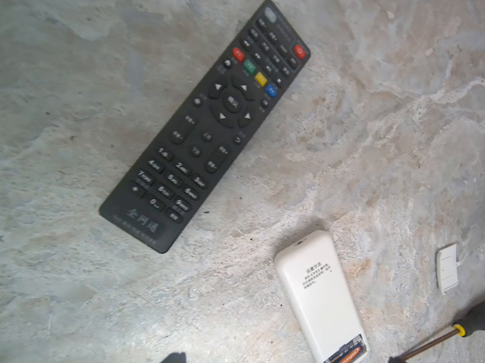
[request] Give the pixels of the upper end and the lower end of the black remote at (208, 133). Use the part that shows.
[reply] (288, 20) and (134, 237)
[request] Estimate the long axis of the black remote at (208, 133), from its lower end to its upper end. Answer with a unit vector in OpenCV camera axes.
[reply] [0.58, -0.80, 0.16]
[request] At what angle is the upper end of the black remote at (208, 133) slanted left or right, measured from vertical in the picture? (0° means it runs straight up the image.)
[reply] 35° right
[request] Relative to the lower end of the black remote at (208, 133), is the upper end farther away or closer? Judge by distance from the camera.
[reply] farther away
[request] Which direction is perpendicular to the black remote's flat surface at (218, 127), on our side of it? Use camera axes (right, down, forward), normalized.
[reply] [0.20, -0.04, -0.98]
